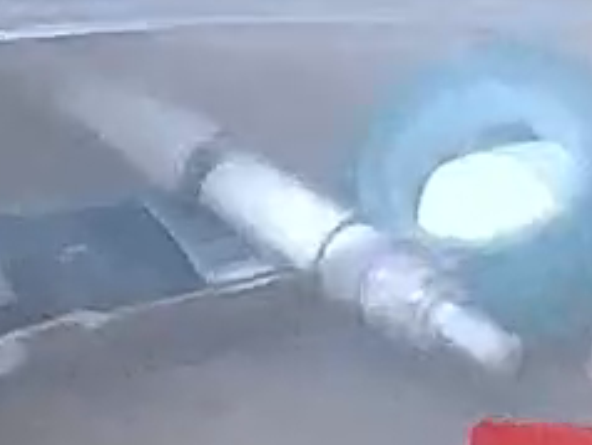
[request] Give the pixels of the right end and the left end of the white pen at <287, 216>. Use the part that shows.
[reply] <513, 369> and <54, 74>
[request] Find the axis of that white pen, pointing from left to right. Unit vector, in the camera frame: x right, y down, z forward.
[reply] (0.66, 0.44, 0.61)
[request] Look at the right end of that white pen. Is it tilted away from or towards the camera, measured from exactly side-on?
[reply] away
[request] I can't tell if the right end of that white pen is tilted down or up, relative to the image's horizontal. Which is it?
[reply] down
